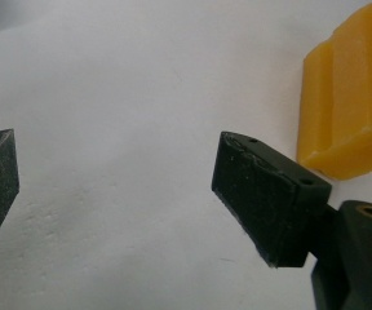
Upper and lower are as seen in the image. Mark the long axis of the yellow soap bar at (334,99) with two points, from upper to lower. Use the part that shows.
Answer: (338,13) and (331,178)
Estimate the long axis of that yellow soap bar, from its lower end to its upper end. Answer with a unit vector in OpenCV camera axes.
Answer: (0.22, -0.86, 0.47)
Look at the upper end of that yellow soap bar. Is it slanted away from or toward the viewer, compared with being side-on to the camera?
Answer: Away from the viewer
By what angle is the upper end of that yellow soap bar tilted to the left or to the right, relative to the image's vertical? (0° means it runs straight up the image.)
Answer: 2° to the right
